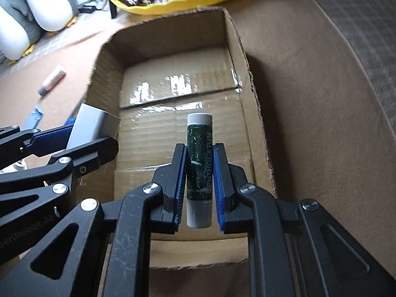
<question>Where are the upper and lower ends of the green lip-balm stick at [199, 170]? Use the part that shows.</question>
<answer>[199, 113] and [199, 228]</answer>
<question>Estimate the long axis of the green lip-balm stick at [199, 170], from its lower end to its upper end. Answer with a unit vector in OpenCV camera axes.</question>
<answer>[0.01, -1.00, 0.00]</answer>
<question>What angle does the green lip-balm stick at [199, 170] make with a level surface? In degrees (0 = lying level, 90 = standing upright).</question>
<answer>16 degrees</answer>
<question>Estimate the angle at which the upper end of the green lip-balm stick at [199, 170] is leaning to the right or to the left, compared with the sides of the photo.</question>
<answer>0 degrees</answer>
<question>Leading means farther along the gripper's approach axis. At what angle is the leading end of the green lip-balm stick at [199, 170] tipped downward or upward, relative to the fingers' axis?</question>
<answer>Upward by 61 degrees</answer>
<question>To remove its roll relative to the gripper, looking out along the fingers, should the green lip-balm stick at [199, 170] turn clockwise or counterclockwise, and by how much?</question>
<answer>0 degrees</answer>
